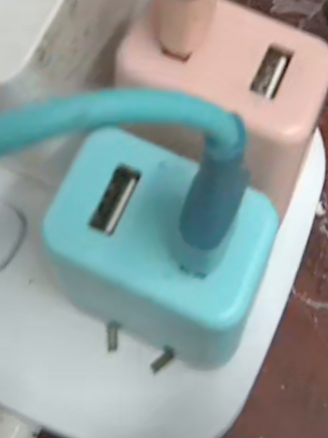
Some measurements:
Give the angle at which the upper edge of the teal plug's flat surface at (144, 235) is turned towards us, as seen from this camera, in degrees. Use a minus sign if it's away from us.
-16
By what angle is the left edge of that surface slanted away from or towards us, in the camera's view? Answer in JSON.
{"direction": "away", "degrees": 8}
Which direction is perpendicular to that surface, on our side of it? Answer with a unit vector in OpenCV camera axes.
x=-0.10, y=-0.30, z=-0.95
